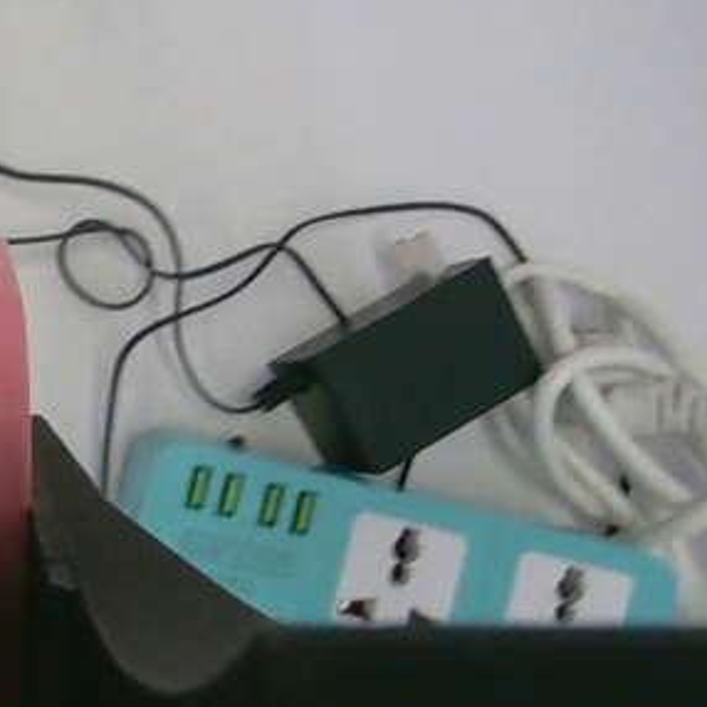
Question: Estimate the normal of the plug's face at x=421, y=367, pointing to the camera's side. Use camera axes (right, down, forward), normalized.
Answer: [0.47, -0.10, -0.88]

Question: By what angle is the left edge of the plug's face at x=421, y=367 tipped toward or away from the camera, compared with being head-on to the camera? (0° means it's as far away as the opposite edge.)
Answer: toward by 31°

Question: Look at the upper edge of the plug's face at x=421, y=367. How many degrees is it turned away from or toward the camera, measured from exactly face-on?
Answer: away by 6°

